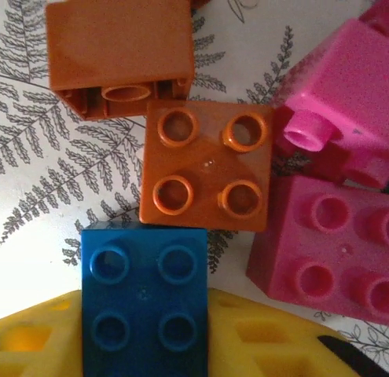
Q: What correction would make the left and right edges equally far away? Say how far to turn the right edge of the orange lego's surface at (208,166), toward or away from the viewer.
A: turn it toward the viewer by 7 degrees
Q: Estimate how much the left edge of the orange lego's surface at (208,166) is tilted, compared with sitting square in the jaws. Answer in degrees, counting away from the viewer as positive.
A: 5
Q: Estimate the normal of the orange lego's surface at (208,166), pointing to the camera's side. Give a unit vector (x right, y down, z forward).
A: x=0.08, y=-0.02, z=-1.00
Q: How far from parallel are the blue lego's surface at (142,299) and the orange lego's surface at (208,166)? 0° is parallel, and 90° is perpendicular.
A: 2 degrees
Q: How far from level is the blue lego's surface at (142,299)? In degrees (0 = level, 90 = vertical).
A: 0 degrees
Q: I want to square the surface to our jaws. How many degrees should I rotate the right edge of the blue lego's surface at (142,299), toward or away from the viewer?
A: turn it away from the viewer by 3 degrees
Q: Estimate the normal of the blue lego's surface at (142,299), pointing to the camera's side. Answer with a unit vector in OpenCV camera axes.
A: x=0.12, y=0.00, z=-0.99
